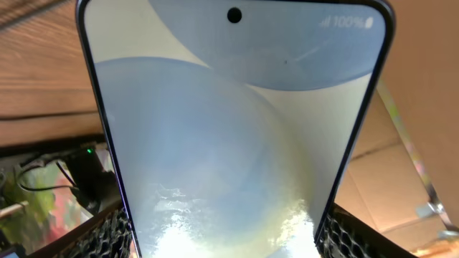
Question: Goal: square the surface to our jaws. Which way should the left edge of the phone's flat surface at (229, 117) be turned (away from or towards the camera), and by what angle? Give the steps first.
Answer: Normal (right, down, forward): [-0.01, 0.47, -0.88]
Line between the fingertips: [1.00, 0.01, 0.00]
Result: 0 deg

